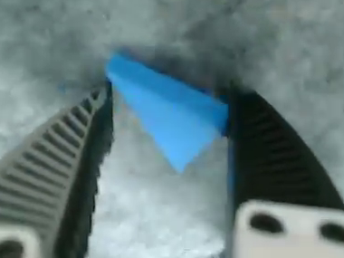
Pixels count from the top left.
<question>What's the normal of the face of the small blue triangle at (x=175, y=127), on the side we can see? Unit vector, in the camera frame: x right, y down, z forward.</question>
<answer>[-0.03, 0.73, -0.69]</answer>
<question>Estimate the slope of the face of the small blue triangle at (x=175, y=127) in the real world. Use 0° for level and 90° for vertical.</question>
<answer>10 degrees</answer>
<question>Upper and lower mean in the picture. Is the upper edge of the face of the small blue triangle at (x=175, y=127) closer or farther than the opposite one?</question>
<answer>Closer</answer>
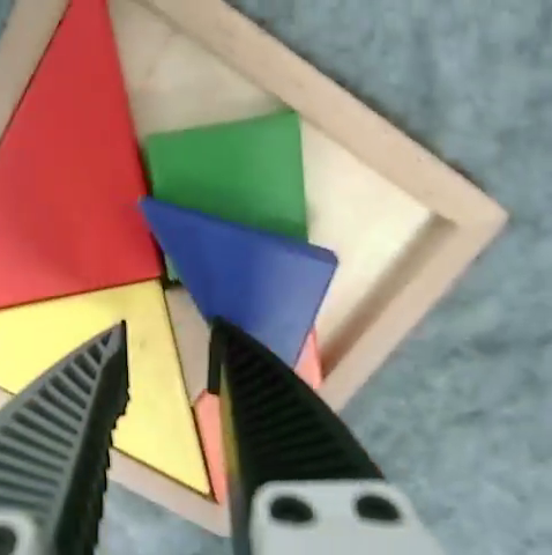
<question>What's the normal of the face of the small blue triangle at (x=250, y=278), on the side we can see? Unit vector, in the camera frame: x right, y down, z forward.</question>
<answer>[0.09, 0.36, -0.93]</answer>
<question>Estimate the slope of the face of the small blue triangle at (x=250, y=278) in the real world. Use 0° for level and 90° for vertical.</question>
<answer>4 degrees</answer>
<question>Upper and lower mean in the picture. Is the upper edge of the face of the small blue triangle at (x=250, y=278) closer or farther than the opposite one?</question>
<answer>Closer</answer>
